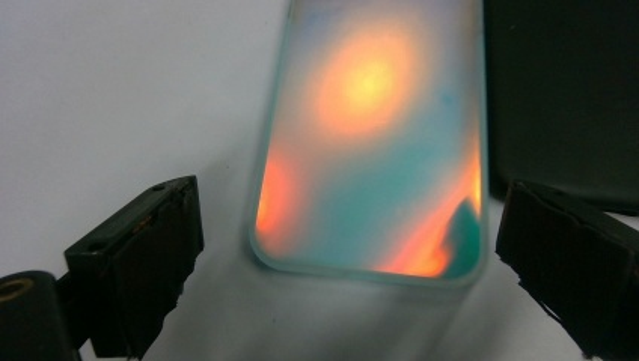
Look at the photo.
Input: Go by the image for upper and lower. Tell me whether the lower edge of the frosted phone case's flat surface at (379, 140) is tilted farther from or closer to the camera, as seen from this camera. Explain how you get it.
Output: Normal (right, down, forward): [-0.05, -0.30, -0.95]
Result: Closer to the camera
